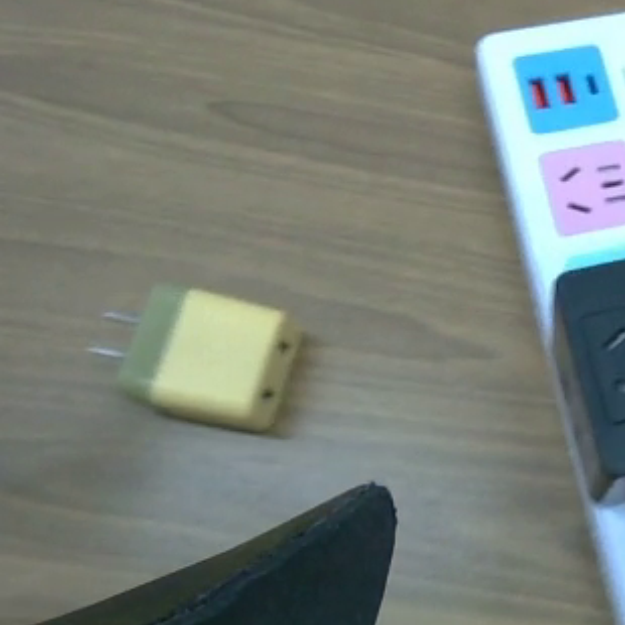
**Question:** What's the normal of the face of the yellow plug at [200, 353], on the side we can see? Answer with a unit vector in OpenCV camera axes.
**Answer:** [-0.22, -0.32, -0.92]

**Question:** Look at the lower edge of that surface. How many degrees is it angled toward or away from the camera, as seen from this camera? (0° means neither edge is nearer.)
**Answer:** toward the camera by 17°

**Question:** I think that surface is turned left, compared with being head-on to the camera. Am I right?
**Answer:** yep

